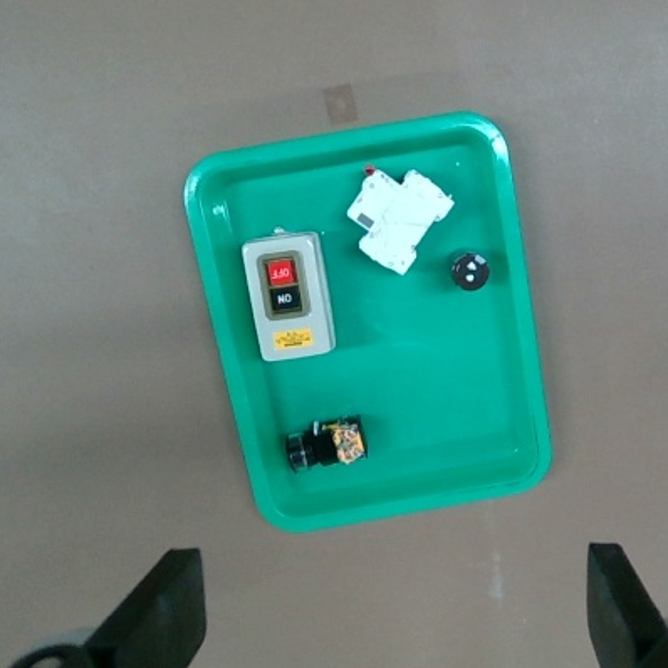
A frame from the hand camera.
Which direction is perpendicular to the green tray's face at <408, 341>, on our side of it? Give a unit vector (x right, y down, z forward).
[-0.11, 0.22, -0.97]

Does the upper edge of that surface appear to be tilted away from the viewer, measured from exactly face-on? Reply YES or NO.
NO

